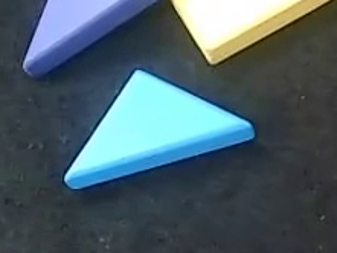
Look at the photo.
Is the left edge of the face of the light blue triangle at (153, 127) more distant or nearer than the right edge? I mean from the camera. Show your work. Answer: Normal (right, down, forward): [-0.21, -0.39, -0.90]
Result: more distant
